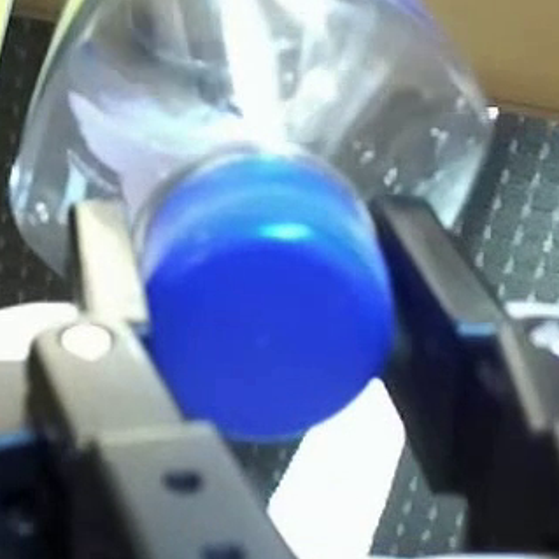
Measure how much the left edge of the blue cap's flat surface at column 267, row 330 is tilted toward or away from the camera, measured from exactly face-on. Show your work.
Normal (right, down, forward): x=0.09, y=0.38, z=-0.92
Result: 5 degrees toward the camera

